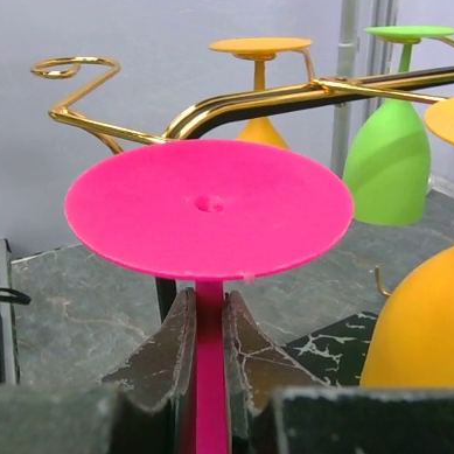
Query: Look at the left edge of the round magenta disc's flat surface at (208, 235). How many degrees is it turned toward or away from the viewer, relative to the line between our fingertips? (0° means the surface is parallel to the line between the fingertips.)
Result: 0°
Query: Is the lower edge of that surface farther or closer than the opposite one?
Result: closer
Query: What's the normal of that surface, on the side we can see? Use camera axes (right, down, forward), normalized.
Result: x=0.01, y=-0.84, z=-0.55
